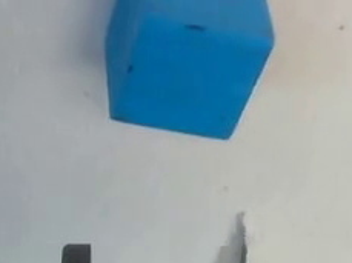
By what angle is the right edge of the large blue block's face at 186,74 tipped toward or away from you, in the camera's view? 4 degrees away.
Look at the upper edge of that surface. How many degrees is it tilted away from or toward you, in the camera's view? 39 degrees toward.
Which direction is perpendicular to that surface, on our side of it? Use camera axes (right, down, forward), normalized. (0.05, 0.67, -0.74)
